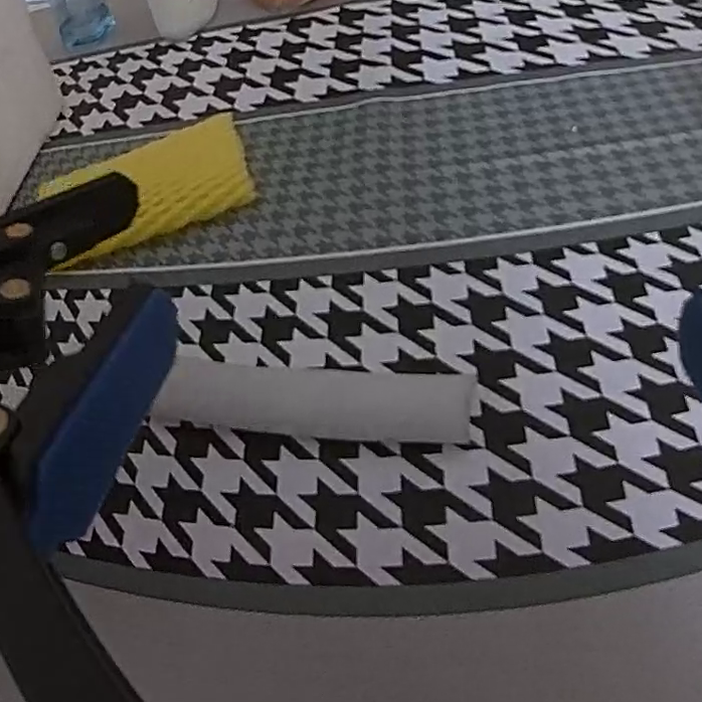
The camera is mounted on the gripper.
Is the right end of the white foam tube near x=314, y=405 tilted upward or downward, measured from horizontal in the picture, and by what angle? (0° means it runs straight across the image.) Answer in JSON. {"direction": "down", "degrees": 5}
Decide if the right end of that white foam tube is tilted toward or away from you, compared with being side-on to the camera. toward
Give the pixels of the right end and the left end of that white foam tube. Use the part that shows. x=476, y=412 and x=154, y=384
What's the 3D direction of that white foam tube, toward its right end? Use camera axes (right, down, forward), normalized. [0.95, 0.03, -0.30]
